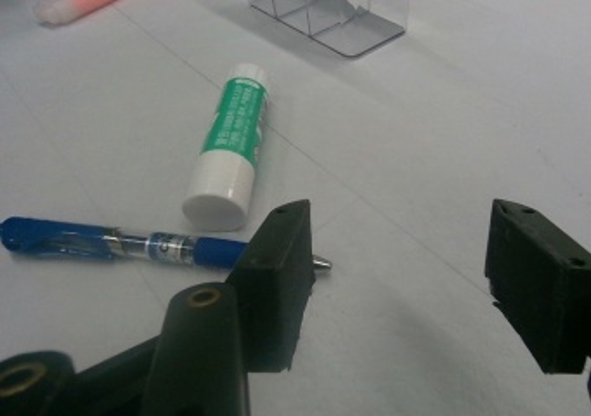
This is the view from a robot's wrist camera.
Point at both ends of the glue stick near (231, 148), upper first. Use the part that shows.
(256, 65) and (208, 230)
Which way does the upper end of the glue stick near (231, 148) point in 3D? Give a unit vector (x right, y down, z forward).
(0.10, -0.80, 0.59)
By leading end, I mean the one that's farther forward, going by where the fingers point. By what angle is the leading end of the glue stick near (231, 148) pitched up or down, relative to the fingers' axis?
Up by 35°.
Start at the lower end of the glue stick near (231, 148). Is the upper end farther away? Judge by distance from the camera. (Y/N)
Y
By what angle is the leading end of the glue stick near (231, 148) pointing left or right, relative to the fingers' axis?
Left by 1°.
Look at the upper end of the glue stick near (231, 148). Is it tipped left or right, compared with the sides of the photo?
Right.
